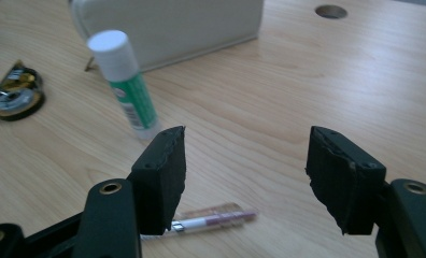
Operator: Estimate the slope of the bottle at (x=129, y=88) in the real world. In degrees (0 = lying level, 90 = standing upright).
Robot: 87 deg
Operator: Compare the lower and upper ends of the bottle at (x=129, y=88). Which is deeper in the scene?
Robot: lower
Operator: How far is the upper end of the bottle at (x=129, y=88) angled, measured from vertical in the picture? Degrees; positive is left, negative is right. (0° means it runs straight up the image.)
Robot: 24
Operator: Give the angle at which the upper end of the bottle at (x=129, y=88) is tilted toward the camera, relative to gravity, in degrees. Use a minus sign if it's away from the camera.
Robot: -2
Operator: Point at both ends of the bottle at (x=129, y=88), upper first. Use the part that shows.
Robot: (x=103, y=31) and (x=151, y=138)
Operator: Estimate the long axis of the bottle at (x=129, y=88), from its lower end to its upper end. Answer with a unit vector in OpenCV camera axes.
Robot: [-0.08, -0.66, -0.75]
